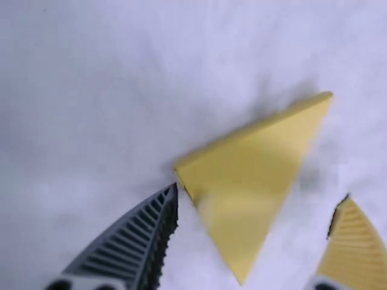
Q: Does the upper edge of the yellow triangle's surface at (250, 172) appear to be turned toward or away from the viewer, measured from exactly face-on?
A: toward
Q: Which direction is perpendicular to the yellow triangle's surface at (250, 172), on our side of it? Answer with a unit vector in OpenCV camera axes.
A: [0.02, 0.27, -0.96]
